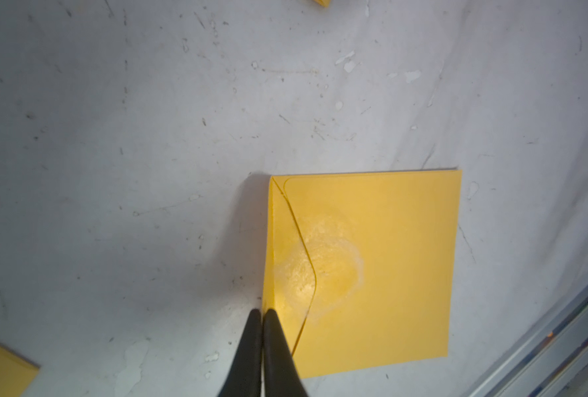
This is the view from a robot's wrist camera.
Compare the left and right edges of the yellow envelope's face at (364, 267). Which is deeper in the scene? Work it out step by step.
Normal (right, down, forward): (0.28, 0.13, -0.95)
Result: The right edge.

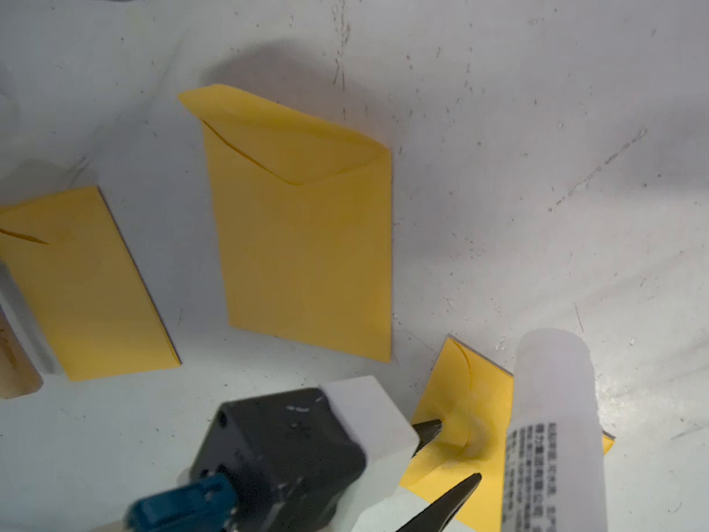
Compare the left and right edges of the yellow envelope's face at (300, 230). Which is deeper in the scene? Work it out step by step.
Normal (right, down, forward): (-0.58, 0.20, -0.79)
Result: The left edge.

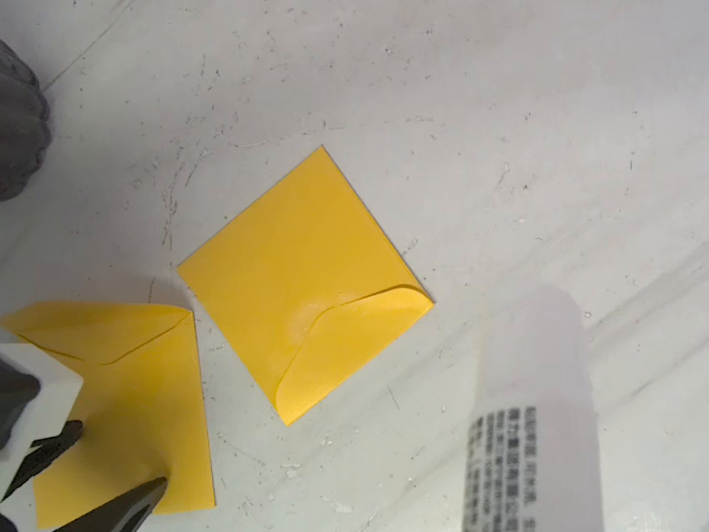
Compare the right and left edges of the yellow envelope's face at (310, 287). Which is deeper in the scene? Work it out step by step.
Normal (right, down, forward): (-0.34, -0.04, -0.94)
Result: The left edge.

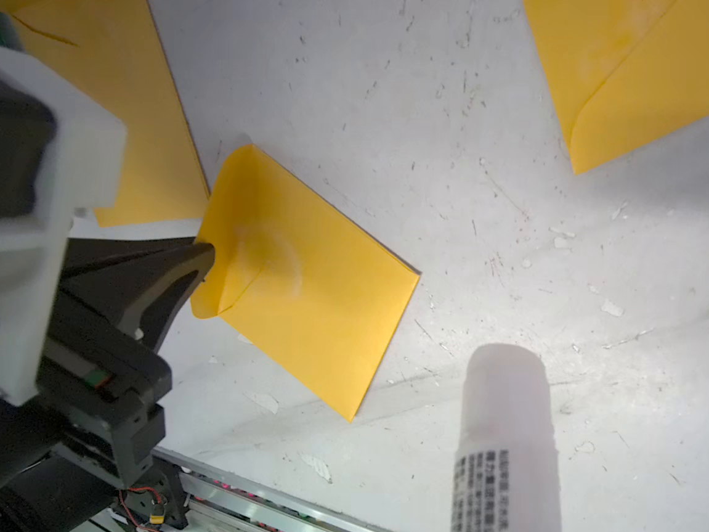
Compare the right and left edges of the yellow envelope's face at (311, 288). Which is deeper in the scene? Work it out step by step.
Normal (right, down, forward): (-0.59, 0.24, -0.77)
Result: The left edge.

